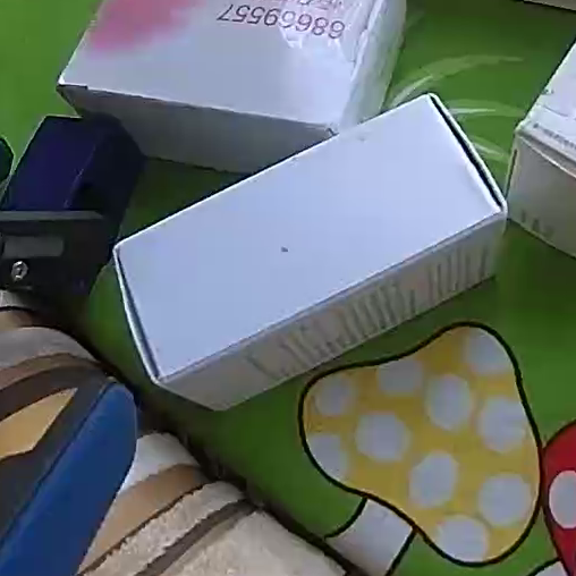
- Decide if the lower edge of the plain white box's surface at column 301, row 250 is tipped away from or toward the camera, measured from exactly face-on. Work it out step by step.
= Normal (right, down, forward): (-0.21, -0.29, -0.93)
Result: Toward.
